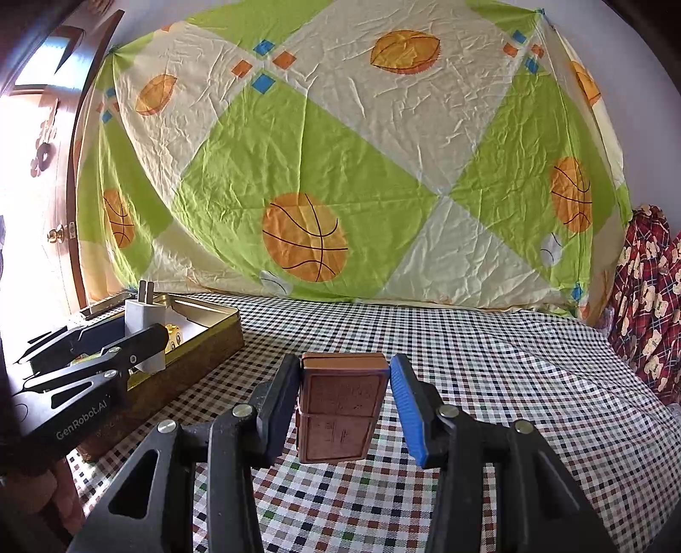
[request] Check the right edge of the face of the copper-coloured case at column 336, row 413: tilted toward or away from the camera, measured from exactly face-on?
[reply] Away
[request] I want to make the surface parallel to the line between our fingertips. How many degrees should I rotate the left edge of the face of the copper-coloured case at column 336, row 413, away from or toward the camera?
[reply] Turn it 8° away from the camera
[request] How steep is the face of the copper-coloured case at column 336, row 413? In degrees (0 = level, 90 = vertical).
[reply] 86°
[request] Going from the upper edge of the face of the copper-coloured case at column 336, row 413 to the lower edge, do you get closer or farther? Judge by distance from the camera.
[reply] Farther
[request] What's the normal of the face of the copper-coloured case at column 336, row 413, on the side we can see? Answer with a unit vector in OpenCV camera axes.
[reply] x=0.13, y=0.19, z=-0.97
